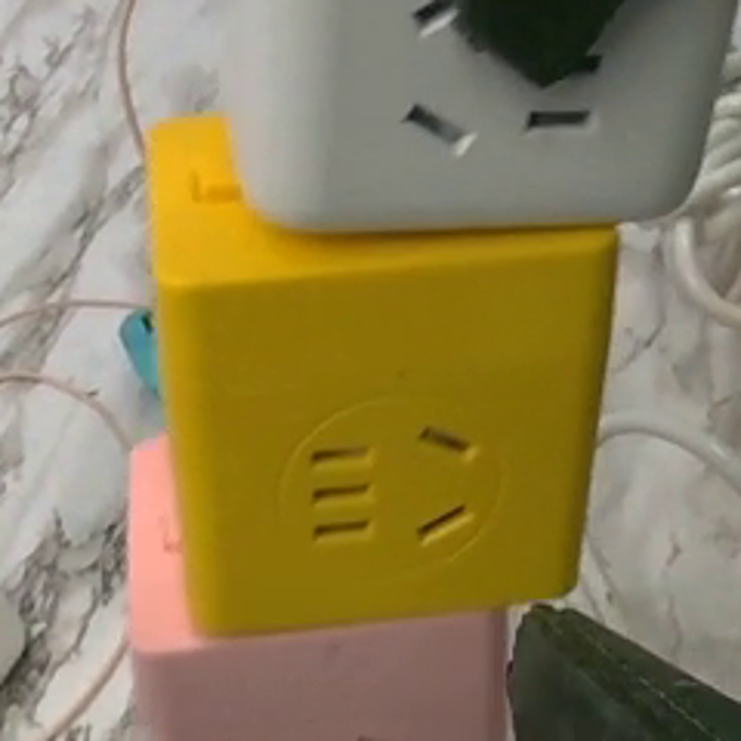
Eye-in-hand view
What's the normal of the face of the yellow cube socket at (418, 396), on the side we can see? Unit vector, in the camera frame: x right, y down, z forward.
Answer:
x=0.16, y=0.51, z=-0.85
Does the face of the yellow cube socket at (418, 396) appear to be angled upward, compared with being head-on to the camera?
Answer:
No.
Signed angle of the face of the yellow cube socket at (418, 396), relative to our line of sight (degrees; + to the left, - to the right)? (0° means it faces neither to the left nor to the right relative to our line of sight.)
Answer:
-13
